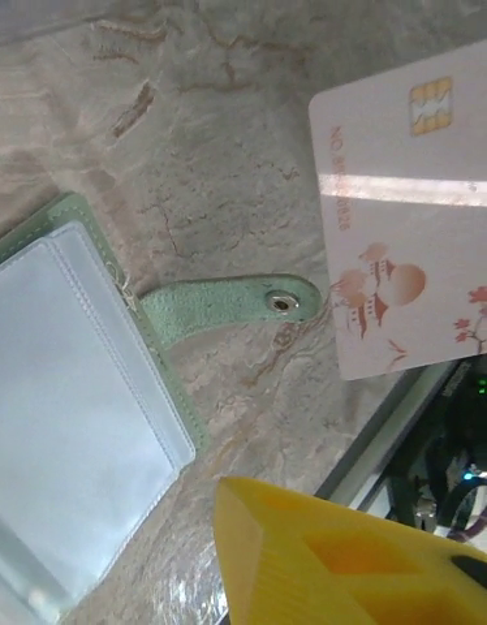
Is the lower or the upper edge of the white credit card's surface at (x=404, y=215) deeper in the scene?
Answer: lower
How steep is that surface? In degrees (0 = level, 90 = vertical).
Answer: 54 degrees
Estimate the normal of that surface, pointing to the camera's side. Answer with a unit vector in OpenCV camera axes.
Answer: (0.07, 0.45, -0.89)
